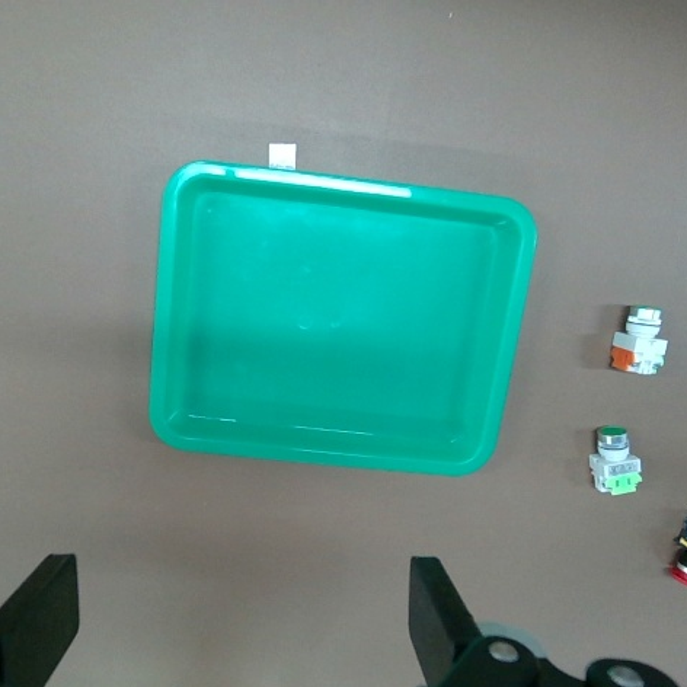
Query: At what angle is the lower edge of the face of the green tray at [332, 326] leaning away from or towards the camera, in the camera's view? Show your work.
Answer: Normal (right, down, forward): [0.13, 0.20, -0.97]
Result: 10 degrees away
